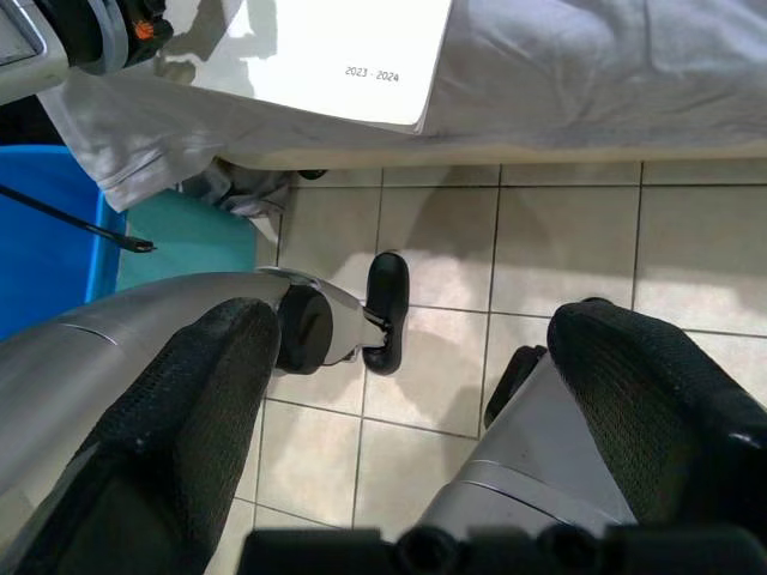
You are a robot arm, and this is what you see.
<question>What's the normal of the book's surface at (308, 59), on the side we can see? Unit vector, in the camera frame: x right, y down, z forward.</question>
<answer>x=-0.33, y=0.41, z=-0.85</answer>
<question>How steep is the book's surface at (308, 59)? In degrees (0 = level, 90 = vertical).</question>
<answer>24 degrees</answer>
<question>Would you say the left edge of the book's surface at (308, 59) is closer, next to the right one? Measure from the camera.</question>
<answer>no</answer>
